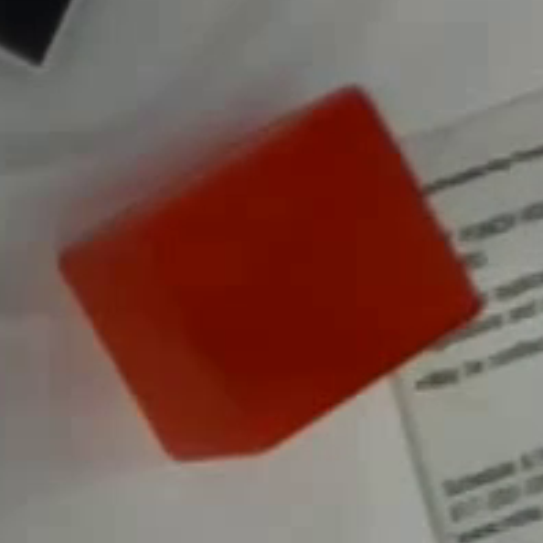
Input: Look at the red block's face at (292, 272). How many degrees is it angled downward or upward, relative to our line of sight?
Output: Up by 3°.
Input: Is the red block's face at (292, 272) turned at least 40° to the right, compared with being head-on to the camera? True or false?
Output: False.
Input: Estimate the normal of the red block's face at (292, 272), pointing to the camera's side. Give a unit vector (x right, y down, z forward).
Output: (0.34, -0.06, -0.94)
